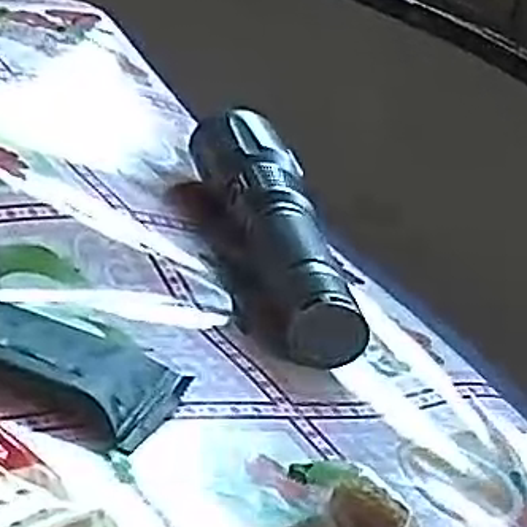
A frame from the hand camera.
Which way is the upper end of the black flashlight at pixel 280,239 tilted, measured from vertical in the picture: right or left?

Left.

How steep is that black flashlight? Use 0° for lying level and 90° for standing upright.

12°.

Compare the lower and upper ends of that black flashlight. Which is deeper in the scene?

Upper.

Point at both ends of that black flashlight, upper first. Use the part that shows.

219,113 and 333,368

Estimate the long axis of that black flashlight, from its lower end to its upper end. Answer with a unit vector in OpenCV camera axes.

x=-0.21, y=-0.62, z=0.76

